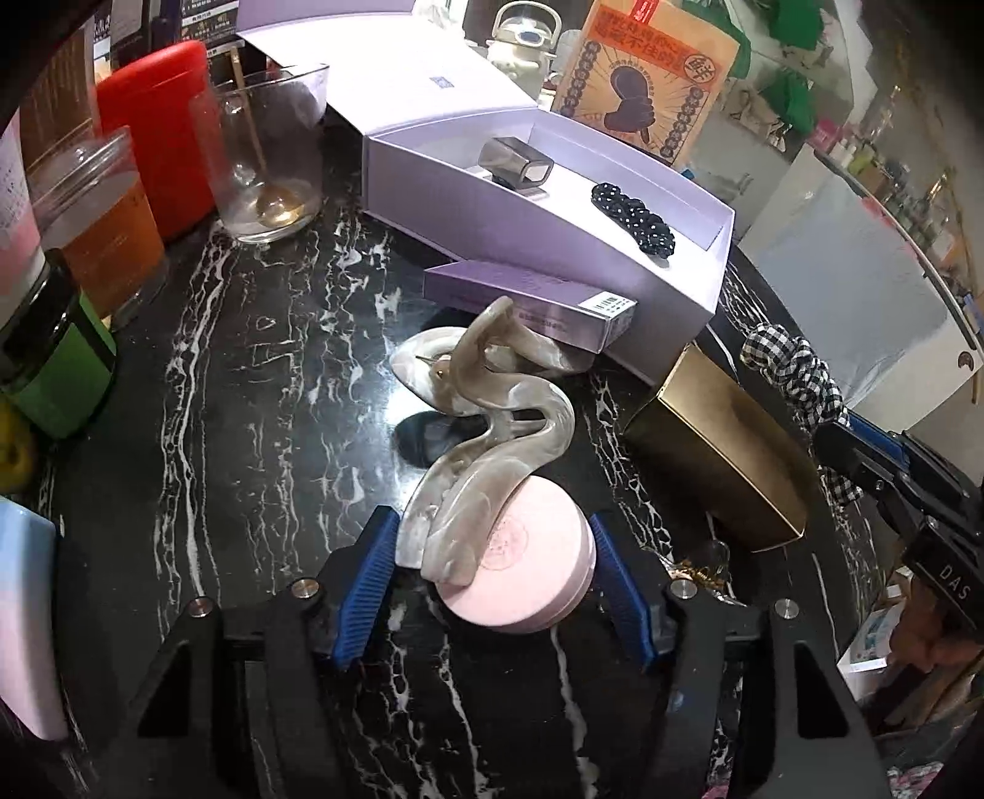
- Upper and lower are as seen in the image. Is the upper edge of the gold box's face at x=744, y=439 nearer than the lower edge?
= No.
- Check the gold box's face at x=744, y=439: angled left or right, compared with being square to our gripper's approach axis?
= Right.
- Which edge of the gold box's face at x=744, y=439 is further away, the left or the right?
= The right edge.
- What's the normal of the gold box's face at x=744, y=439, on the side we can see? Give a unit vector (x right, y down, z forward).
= (0.15, -0.48, -0.86)
